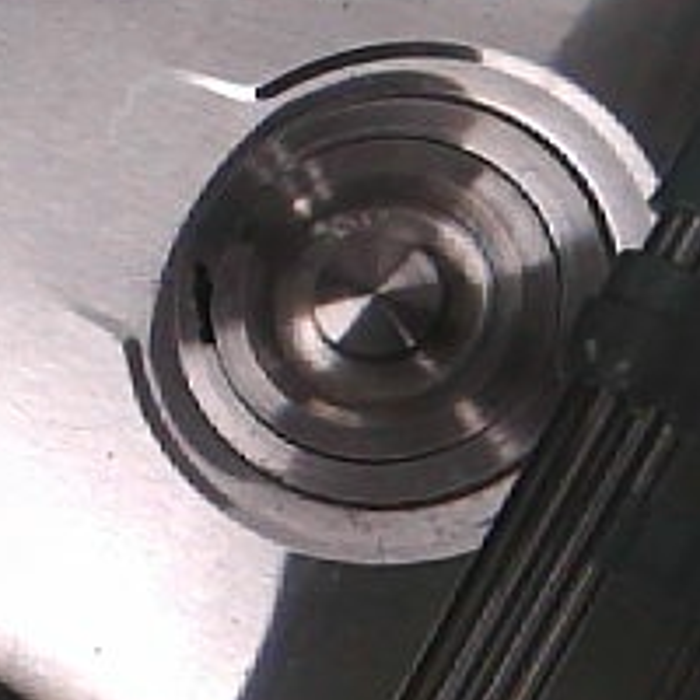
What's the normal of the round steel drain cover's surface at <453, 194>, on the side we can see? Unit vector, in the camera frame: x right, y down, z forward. (-0.18, -0.17, -0.97)
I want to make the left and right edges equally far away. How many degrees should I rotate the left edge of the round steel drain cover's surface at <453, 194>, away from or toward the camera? Turn it toward the camera by 8°
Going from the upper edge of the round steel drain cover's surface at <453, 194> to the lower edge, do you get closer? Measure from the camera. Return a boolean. True
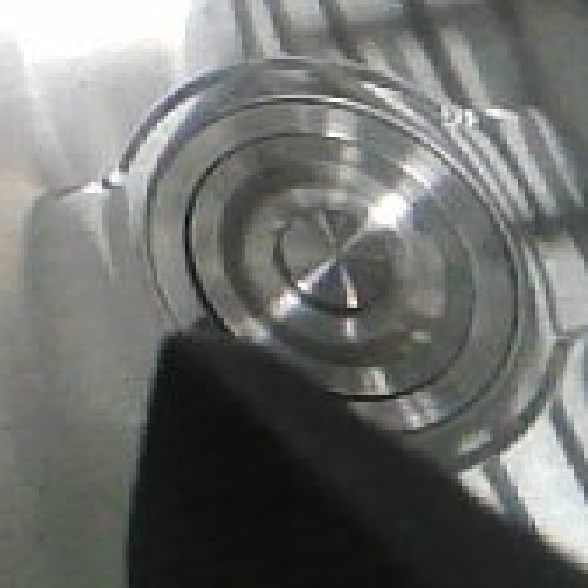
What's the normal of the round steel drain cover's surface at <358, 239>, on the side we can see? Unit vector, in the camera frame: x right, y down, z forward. (0.35, -0.34, -0.87)
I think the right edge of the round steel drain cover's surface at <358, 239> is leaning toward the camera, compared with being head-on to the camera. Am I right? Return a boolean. False
